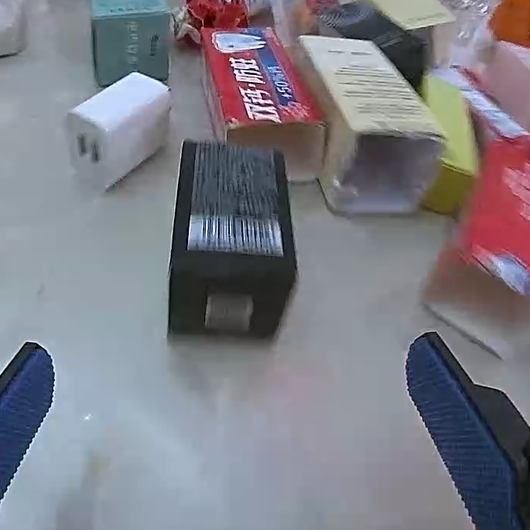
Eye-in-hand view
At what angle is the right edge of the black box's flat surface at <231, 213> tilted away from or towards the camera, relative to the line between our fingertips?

6° away from the camera.

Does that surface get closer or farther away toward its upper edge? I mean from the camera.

Farther away.

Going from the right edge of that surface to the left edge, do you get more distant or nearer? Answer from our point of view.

Nearer.

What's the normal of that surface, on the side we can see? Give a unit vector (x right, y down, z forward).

(0.17, -0.61, -0.77)

